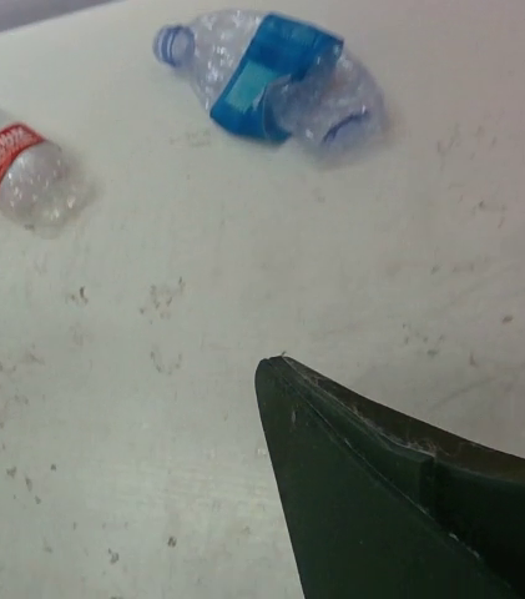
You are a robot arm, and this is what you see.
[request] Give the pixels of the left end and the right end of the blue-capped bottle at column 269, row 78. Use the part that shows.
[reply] column 159, row 29 and column 382, row 129
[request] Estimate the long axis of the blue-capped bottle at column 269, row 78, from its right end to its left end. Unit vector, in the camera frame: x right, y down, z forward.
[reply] x=-0.70, y=-0.57, z=0.43
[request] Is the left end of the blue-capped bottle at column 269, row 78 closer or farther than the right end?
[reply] Farther
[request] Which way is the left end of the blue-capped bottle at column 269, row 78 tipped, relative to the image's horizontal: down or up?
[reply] Up
